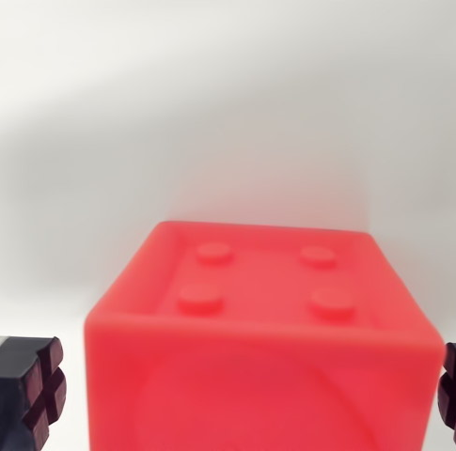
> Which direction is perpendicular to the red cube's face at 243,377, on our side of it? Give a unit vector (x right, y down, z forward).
[-0.07, 0.32, -0.94]
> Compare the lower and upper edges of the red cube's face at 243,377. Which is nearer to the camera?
The upper edge.
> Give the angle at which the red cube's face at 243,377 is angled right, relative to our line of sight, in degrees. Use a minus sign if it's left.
-2
